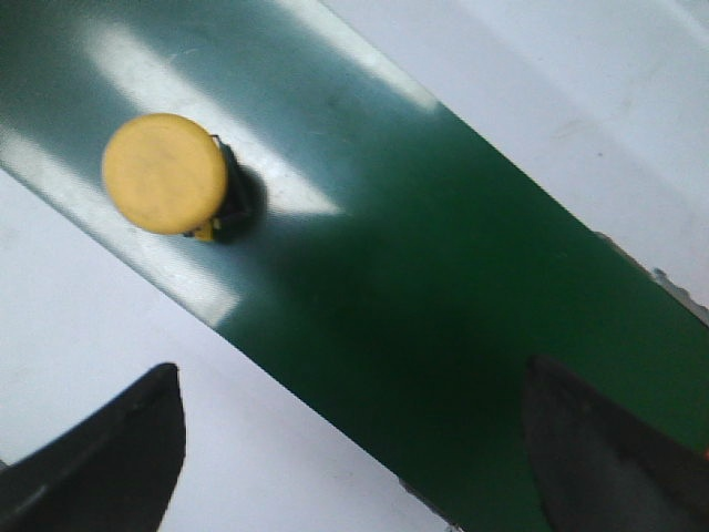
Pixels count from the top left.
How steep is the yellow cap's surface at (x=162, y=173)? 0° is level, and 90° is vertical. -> 1°.
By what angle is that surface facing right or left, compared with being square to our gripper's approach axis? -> Right by 4°.
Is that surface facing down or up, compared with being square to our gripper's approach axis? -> Up.
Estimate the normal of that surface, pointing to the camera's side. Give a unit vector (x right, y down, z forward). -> [0.06, 0.09, -0.99]
